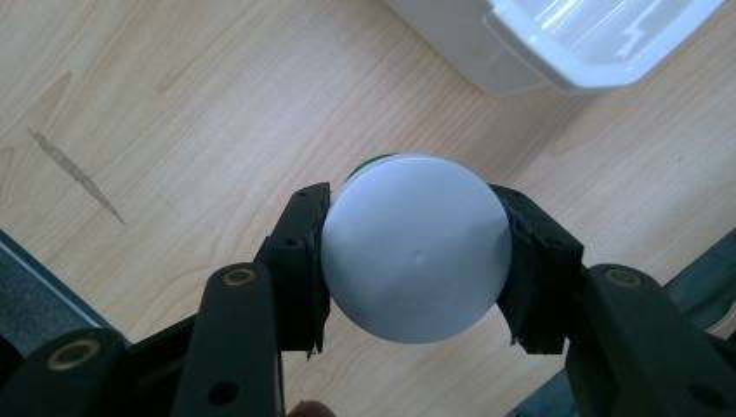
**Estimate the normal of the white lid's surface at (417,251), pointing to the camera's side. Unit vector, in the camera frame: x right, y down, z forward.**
[0.01, 0.13, -0.99]

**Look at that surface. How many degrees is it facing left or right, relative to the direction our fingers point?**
1 degree right

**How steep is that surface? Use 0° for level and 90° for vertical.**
3 degrees

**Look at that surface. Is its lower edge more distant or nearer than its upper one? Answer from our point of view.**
More distant

